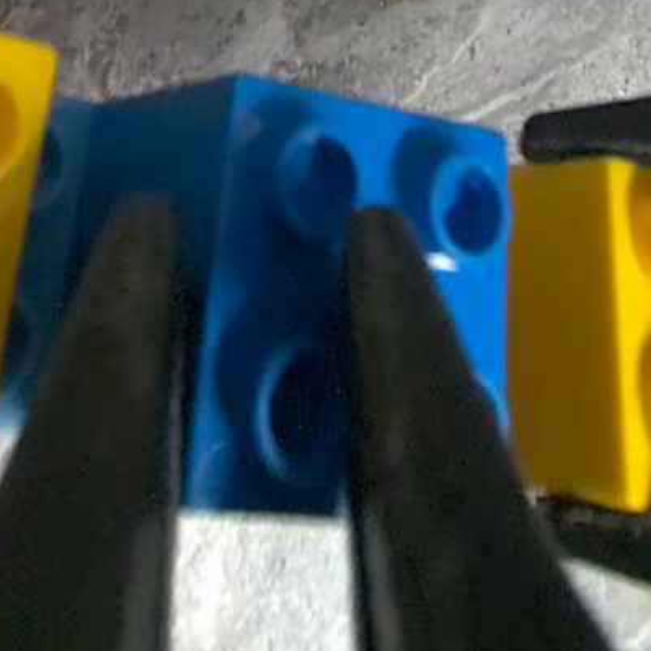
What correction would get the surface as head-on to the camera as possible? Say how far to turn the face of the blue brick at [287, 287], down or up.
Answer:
0°.
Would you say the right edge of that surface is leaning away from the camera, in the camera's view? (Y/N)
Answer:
Y
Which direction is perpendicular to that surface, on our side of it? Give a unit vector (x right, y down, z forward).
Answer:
(0.42, 0.01, -0.91)
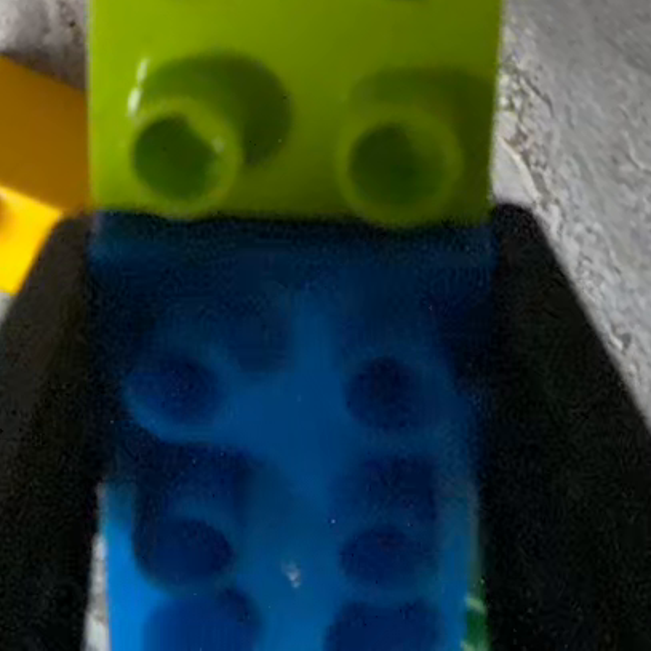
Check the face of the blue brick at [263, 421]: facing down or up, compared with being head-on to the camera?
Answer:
Down.
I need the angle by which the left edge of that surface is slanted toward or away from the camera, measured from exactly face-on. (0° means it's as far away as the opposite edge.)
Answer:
0°.
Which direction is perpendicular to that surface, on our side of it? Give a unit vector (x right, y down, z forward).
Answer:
(0.04, 0.65, -0.76)
